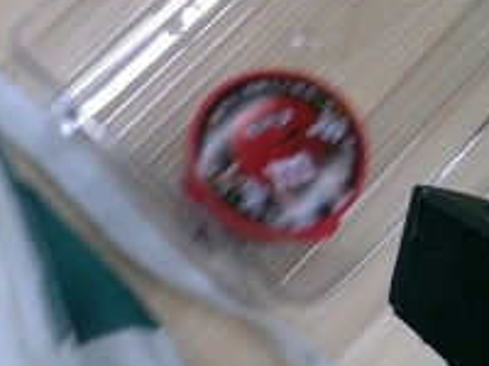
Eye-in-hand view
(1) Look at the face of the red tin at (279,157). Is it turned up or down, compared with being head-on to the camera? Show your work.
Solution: Normal (right, down, forward): x=0.10, y=-0.23, z=-0.97
Result: up
